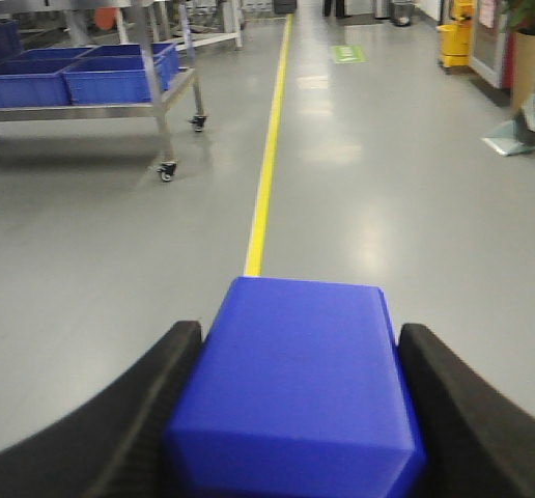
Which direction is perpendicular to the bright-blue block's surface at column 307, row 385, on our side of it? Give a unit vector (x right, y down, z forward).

(-0.02, -0.91, -0.41)

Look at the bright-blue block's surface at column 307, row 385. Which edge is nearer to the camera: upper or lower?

The lower edge

